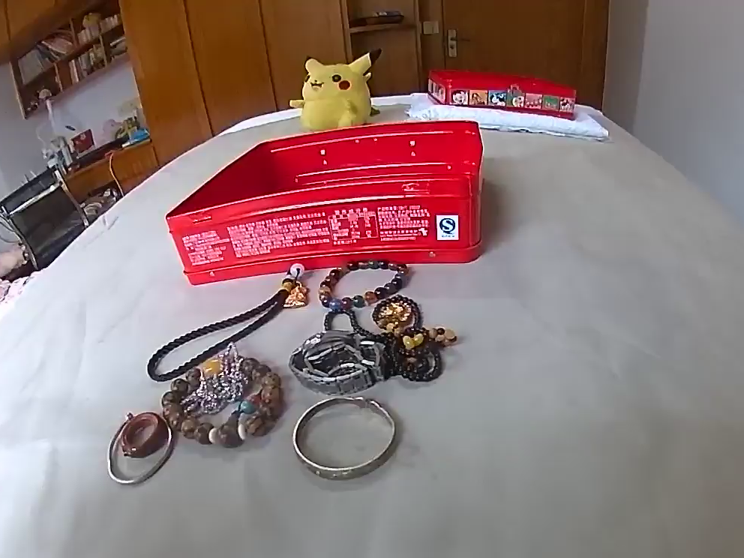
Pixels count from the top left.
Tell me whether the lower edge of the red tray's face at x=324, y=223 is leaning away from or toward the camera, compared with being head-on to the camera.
away from the camera
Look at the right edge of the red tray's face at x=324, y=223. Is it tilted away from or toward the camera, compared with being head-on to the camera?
toward the camera
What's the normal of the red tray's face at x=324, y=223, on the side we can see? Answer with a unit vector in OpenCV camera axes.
[-0.17, 0.49, -0.85]
